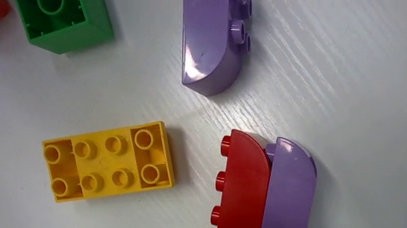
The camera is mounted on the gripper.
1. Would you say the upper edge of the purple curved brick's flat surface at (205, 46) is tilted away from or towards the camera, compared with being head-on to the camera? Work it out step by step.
Normal (right, down, forward): [-0.29, -0.08, -0.95]
Result: away
